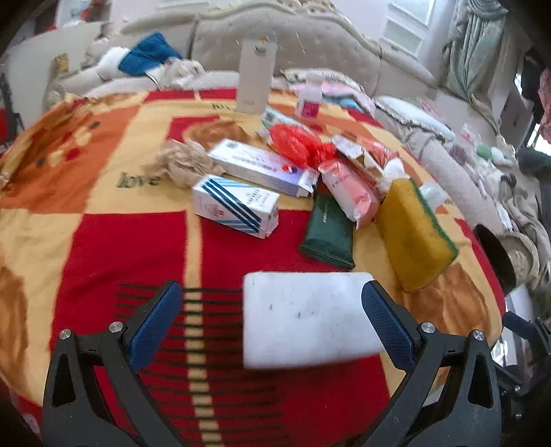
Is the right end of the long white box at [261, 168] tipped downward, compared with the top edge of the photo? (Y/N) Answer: Y
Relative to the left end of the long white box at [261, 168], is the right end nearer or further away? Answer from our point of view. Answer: Nearer.
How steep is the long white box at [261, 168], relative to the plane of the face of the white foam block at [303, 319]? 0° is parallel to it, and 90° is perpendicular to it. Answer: 1 deg.
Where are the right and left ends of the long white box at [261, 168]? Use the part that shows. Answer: [311, 193] and [210, 146]
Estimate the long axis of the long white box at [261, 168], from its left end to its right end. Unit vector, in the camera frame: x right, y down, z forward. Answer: [0.86, 0.47, -0.17]
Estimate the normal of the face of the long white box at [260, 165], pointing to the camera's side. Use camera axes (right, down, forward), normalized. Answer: [0.16, -0.63, -0.76]
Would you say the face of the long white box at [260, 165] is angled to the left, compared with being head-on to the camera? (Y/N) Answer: N
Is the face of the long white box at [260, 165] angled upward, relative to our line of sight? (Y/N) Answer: Y
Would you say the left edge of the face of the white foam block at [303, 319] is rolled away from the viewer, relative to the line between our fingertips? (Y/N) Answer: N
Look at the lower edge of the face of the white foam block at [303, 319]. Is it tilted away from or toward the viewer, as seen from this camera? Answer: Toward.
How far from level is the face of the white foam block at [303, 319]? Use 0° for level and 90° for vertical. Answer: 2 deg.
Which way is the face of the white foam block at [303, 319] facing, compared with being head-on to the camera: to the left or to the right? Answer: Right.
